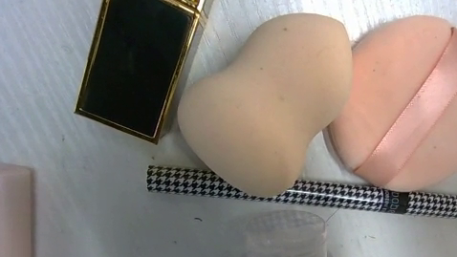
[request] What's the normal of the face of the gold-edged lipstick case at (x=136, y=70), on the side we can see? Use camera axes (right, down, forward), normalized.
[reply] [0.00, 0.13, -0.99]
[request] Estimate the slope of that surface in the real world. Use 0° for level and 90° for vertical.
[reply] 1°
